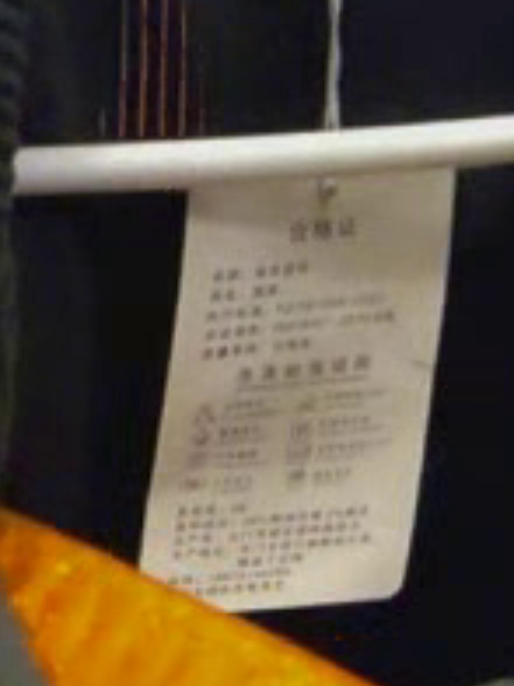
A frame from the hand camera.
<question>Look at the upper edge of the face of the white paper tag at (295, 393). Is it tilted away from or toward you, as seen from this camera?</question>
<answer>Toward me.</answer>
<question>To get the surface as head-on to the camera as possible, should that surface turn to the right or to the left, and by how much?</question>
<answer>Turn it to the left by 13 degrees.</answer>
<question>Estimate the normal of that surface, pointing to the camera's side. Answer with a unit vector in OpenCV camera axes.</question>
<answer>x=0.18, y=0.27, z=-0.95</answer>
